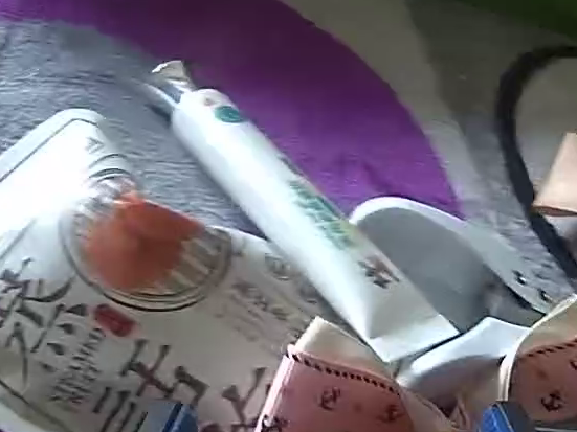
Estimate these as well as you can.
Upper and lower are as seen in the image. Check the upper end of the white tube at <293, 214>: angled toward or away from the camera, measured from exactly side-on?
away
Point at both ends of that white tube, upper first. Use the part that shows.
<155, 69> and <433, 358>
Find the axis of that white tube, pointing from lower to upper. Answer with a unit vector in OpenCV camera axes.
[-0.59, -0.62, 0.51]
